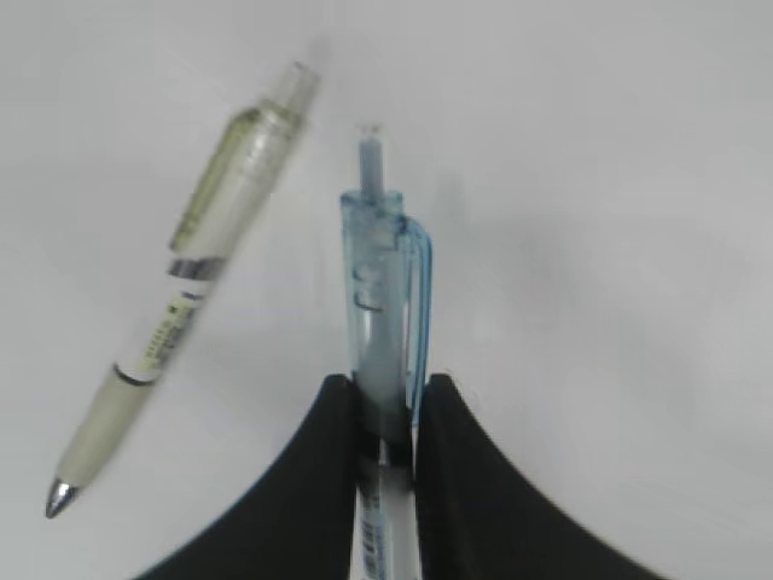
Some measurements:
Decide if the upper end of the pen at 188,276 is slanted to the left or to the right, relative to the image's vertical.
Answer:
Right
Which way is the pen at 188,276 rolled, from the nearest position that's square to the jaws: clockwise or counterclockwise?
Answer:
CW
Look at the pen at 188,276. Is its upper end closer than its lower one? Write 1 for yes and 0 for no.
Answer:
1
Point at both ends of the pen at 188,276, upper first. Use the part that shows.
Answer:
300,63 and 58,521
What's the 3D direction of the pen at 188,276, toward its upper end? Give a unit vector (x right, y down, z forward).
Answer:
x=0.51, y=-0.83, z=-0.23
